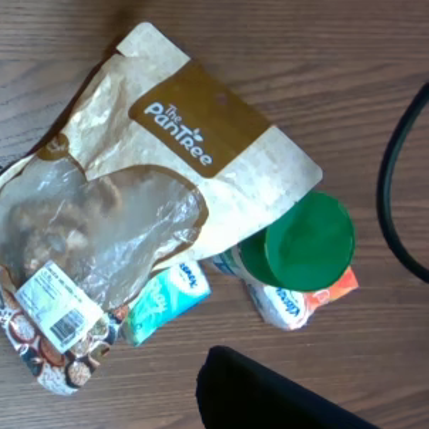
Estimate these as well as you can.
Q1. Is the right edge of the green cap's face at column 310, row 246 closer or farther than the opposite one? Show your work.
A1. Normal (right, down, forward): [0.56, 0.05, -0.83]
Result: farther

